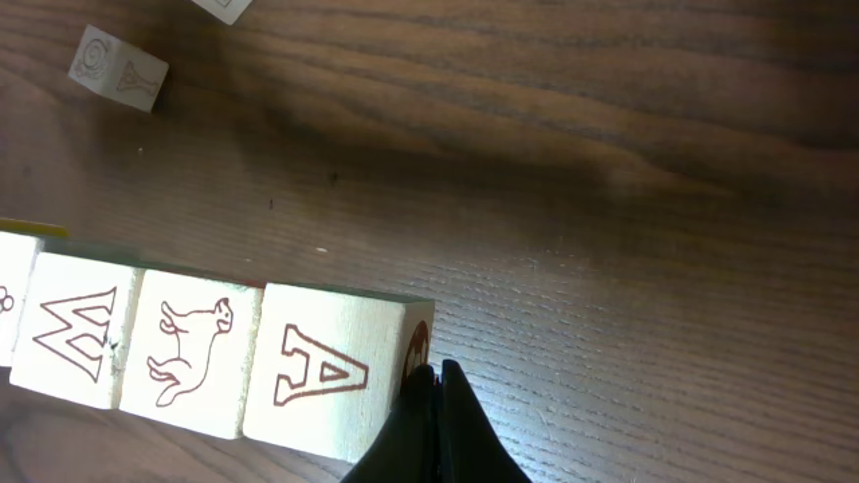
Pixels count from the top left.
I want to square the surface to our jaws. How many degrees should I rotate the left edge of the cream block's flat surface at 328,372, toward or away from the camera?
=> turn it 14 degrees toward the camera
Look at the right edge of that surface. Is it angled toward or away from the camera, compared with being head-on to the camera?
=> toward the camera
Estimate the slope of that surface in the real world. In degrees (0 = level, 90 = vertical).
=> 6 degrees
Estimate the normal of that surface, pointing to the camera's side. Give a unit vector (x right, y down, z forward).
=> [-0.23, -0.09, -0.97]
